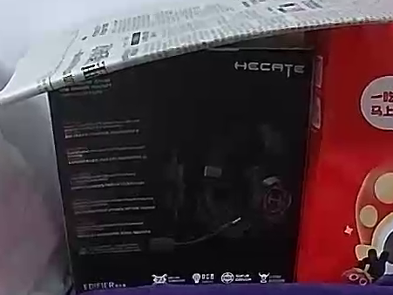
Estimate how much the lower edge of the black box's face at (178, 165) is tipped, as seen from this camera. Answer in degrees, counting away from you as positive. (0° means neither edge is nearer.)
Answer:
19
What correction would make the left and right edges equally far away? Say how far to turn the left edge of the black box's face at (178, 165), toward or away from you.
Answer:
Turn it away from me by 3°.
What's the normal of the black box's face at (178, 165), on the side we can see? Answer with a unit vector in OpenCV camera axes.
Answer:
(0.08, 0.29, -0.95)
